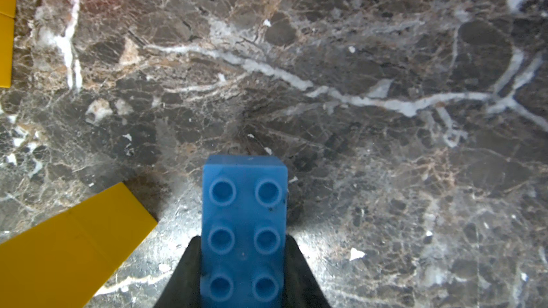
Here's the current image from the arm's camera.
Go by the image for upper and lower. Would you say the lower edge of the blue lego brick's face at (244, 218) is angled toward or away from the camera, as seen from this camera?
away from the camera
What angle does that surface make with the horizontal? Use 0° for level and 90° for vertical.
5°
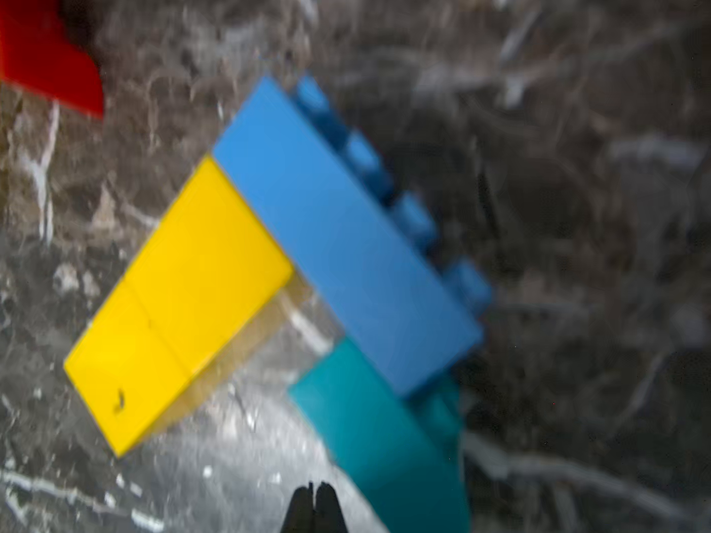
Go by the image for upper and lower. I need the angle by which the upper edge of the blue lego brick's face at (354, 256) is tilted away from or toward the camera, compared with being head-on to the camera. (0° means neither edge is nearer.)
away from the camera by 2°
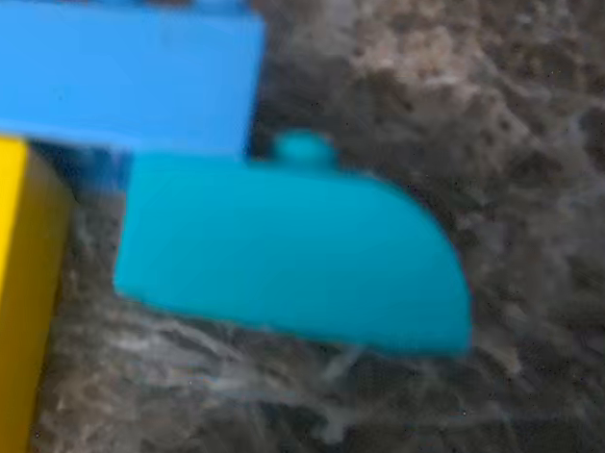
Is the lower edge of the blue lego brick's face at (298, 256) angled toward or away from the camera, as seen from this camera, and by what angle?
toward the camera by 5°
